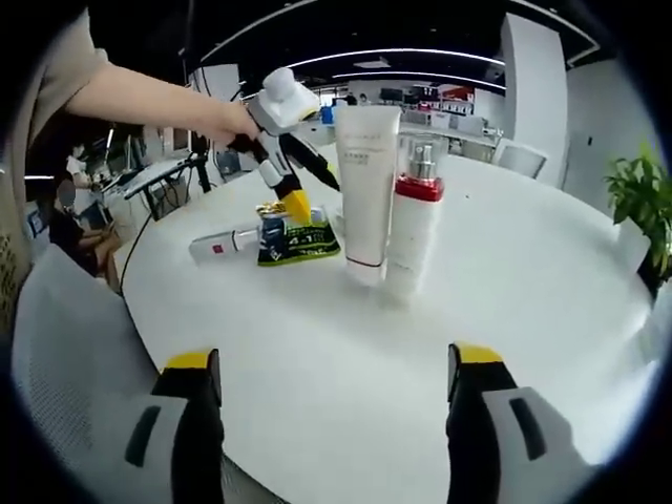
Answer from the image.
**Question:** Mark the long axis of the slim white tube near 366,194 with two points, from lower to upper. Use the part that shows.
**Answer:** 364,284 and 364,105

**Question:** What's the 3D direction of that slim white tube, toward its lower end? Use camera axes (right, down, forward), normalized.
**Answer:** x=0.05, y=0.84, z=0.54

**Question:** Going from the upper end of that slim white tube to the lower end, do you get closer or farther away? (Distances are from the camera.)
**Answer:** Farther away

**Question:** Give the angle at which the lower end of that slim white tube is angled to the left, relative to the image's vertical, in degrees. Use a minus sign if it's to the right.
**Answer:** 0

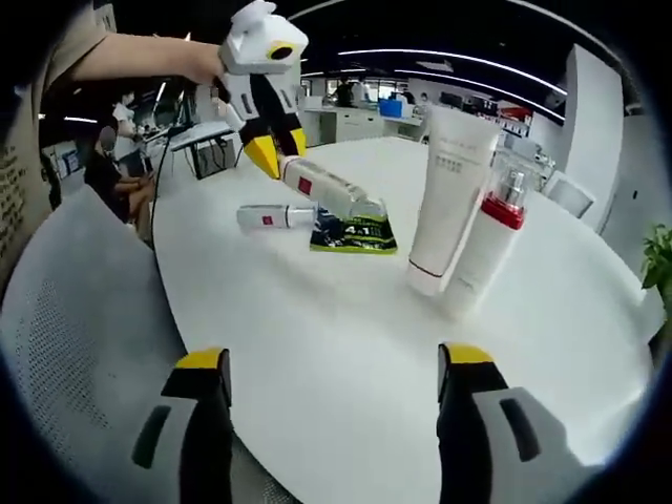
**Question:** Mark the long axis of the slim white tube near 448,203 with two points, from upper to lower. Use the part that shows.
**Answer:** 466,112 and 418,292

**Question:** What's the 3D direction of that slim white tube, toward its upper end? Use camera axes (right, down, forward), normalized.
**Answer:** x=0.06, y=-0.82, z=-0.57

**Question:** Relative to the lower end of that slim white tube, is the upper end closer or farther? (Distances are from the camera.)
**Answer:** Closer

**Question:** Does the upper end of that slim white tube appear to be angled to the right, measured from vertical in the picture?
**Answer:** Yes

